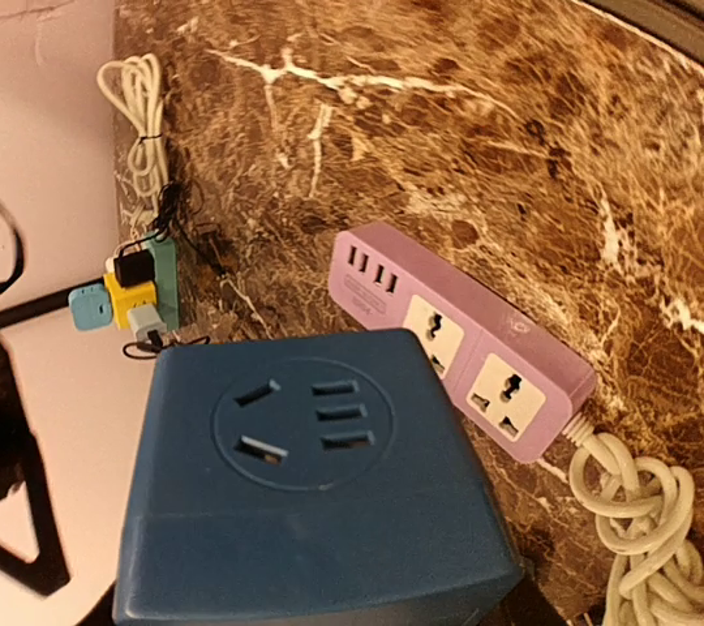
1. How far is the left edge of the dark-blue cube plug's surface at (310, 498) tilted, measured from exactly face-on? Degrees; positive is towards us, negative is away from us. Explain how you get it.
Normal (right, down, forward): [0.09, -0.81, -0.58]
Result: 3
